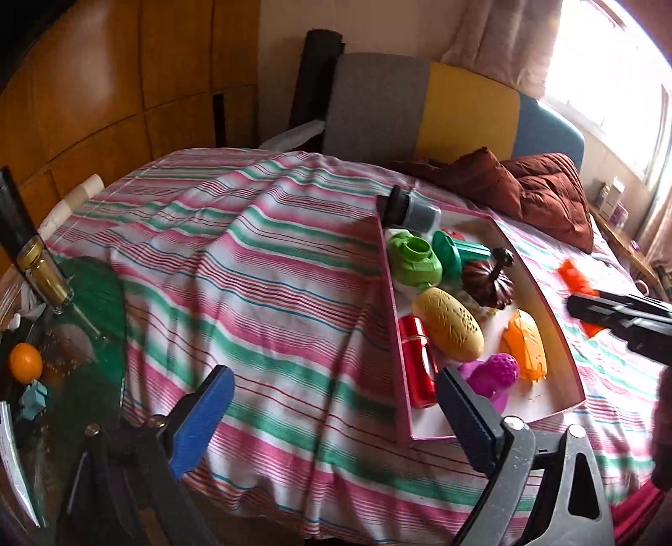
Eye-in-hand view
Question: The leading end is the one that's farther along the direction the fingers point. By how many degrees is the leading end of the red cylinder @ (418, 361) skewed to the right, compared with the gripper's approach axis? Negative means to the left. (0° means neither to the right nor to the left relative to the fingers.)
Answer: 2

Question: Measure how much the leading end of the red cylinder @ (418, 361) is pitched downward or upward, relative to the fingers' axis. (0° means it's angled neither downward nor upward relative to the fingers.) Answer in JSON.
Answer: {"direction": "up", "degrees": 35}

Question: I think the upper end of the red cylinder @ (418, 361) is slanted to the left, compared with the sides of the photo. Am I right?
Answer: yes

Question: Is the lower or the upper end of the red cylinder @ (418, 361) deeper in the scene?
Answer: upper

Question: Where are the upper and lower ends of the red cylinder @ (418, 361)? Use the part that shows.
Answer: (410, 314) and (424, 407)

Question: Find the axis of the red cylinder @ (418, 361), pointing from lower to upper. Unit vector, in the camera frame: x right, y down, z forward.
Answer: [0.02, -0.72, 0.70]

